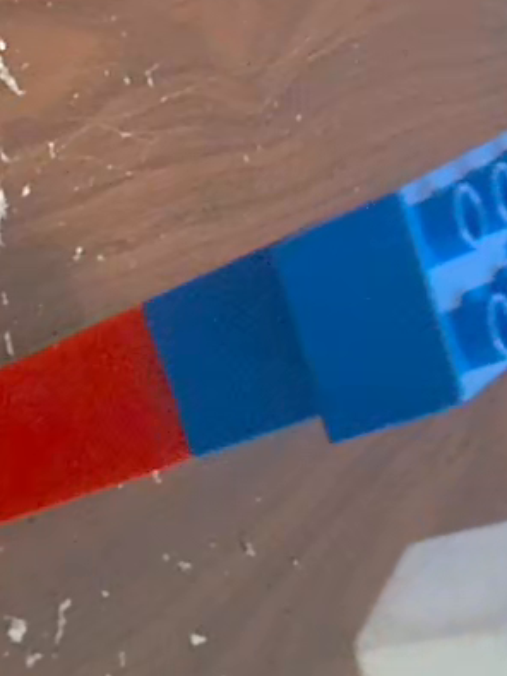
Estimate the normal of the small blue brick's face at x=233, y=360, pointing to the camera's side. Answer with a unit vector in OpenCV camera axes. x=-0.64, y=0.23, z=-0.73
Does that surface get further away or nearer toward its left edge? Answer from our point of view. further away
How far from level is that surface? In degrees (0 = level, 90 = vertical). 72°
